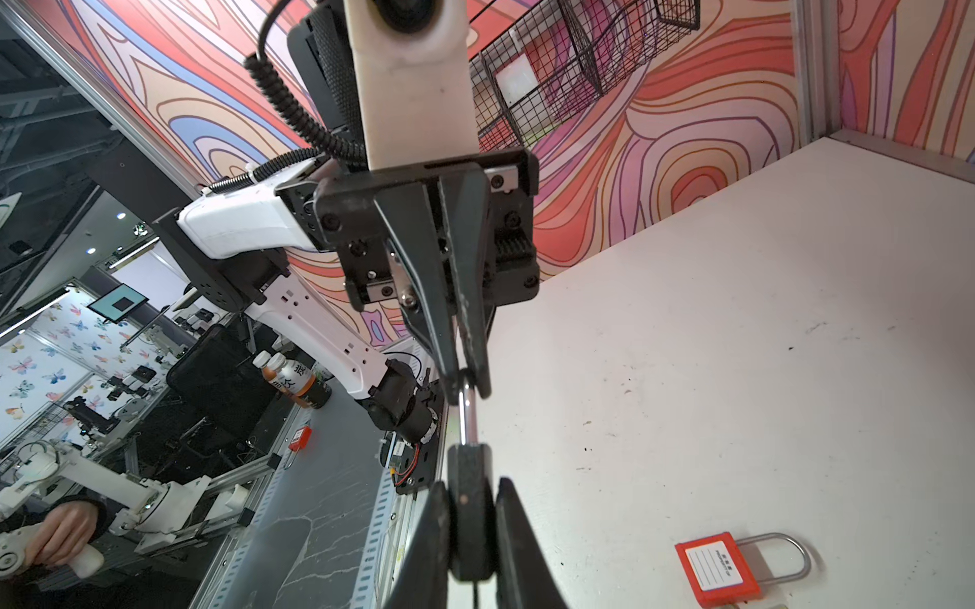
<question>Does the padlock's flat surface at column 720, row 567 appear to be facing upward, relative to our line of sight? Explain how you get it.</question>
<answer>Normal (right, down, forward): (-0.52, -0.69, -0.51)
Result: yes</answer>
